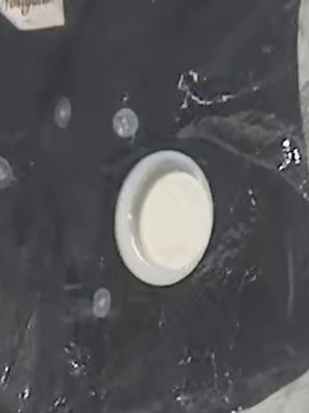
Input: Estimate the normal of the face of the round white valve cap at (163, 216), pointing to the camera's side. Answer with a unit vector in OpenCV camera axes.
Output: (0.65, 0.10, -0.75)
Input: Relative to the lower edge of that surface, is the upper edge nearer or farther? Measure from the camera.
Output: nearer
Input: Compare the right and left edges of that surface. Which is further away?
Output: right
